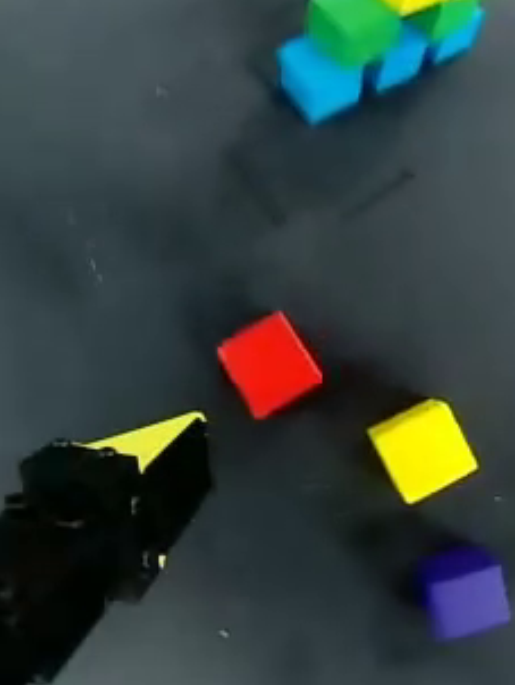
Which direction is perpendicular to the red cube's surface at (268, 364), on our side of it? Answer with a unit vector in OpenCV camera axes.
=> x=-0.12, y=-0.13, z=-0.98
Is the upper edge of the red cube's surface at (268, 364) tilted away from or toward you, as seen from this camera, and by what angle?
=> 5 deg away.
